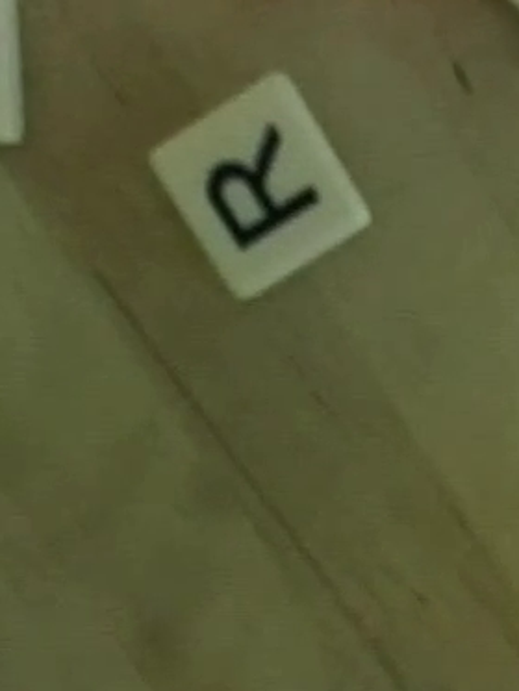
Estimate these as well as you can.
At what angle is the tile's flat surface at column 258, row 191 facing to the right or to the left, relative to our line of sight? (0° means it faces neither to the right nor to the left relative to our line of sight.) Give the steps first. Normal (right, down, forward): (-0.28, 0.03, -0.96)
Result: Left by 16 degrees.
